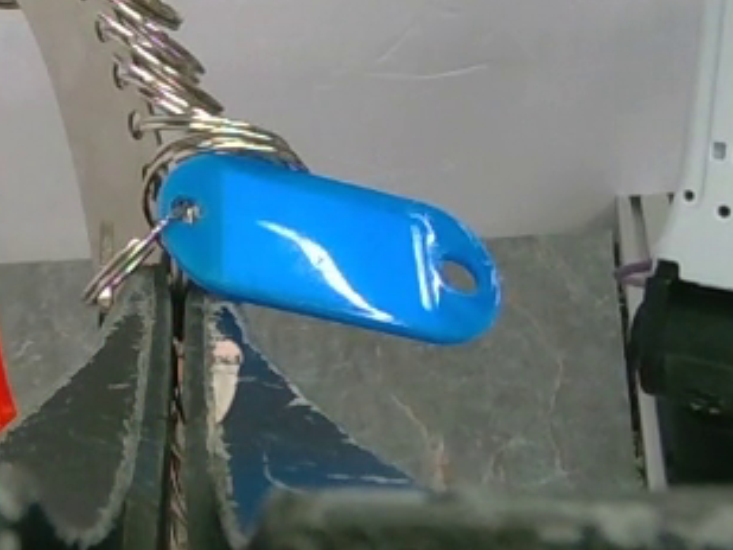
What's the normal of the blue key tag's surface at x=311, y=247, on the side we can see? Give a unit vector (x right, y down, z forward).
x=0.21, y=-0.13, z=-0.97

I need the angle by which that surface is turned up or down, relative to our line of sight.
Up by 9 degrees.

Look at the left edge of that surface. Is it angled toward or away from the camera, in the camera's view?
Toward the camera.

